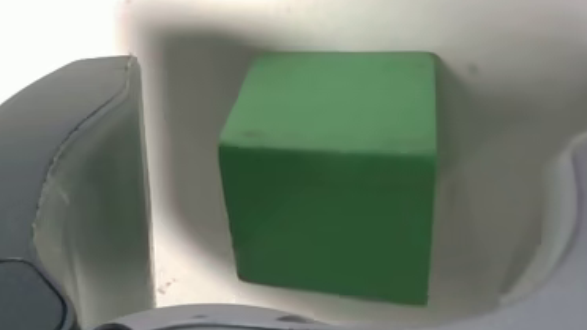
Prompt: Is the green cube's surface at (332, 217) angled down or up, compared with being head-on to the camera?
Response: Down

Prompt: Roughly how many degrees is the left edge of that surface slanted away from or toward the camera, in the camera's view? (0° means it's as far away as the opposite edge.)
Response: Away by 5 degrees

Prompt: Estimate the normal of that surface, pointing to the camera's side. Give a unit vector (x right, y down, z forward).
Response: [-0.10, 0.55, -0.83]

